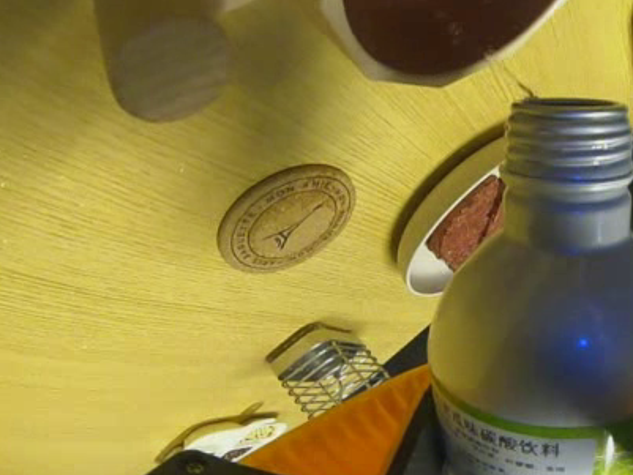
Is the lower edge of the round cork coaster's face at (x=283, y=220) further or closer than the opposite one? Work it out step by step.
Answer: Normal (right, down, forward): [0.53, 0.63, -0.56]
Result: further
